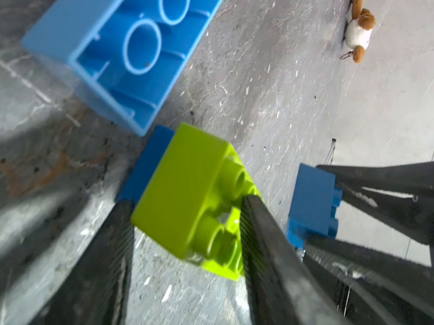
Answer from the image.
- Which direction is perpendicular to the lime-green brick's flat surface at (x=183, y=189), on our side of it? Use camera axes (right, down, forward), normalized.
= [-0.14, -0.31, -0.94]
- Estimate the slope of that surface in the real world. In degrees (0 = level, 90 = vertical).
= 82 degrees.
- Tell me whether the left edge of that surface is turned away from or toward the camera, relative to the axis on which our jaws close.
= Away.
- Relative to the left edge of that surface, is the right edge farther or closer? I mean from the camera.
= Closer.
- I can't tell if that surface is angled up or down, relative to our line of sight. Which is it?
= Up.
